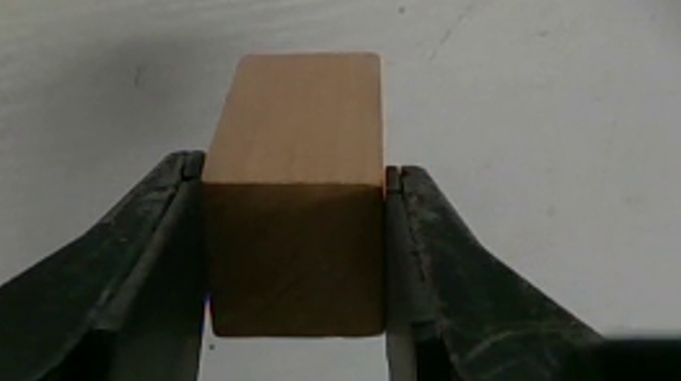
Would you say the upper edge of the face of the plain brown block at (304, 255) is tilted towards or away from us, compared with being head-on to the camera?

Towards us.

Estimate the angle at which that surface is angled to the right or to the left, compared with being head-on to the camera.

To the left by 4°.

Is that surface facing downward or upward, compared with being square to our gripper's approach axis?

Upward.

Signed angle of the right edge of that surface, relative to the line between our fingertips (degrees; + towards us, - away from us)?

1

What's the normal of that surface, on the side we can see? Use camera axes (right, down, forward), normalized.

[-0.02, 0.48, -0.88]

